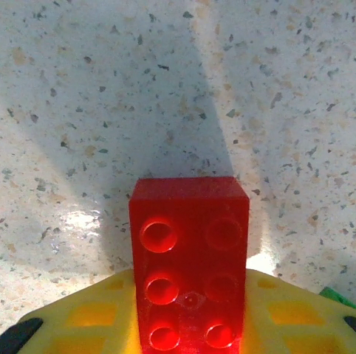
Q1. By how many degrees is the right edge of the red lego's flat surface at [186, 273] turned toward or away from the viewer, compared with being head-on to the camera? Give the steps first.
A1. Normal (right, down, forward): [0.01, 0.23, -0.97]
Result: 2° away

